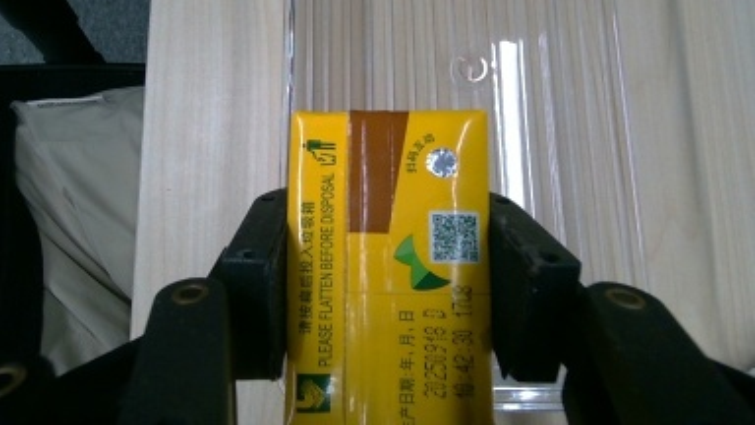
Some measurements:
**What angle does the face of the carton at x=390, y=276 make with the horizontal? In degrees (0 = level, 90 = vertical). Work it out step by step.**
Normal (right, down, forward): (0.12, -0.10, -0.99)
Up: (0.10, -0.12, -0.99)
Result: 1°

